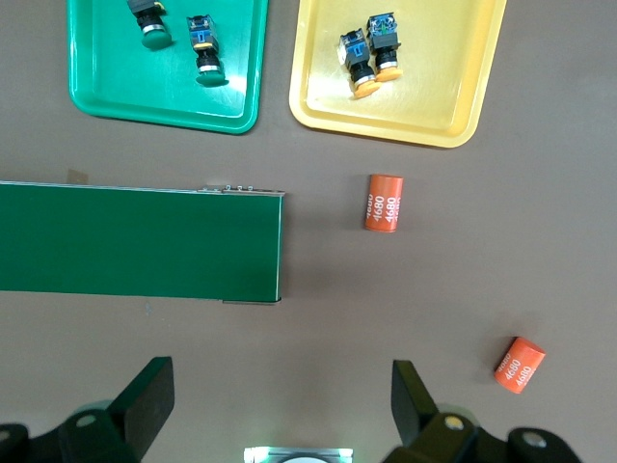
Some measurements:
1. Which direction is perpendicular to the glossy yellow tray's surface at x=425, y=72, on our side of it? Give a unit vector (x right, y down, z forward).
(0.02, 0.24, -0.97)
